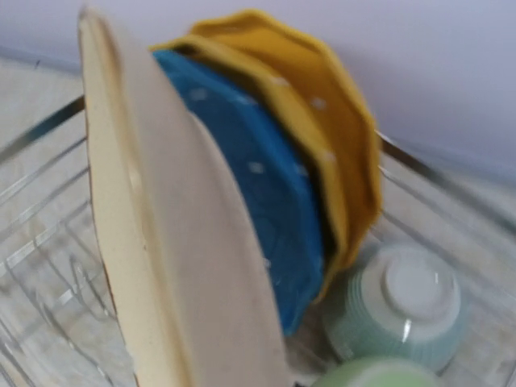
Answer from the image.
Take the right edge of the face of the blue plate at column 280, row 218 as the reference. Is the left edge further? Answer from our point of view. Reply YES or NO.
YES
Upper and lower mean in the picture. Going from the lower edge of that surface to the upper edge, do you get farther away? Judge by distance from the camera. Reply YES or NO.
NO
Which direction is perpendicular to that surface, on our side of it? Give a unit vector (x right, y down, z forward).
[-0.74, 0.42, -0.53]
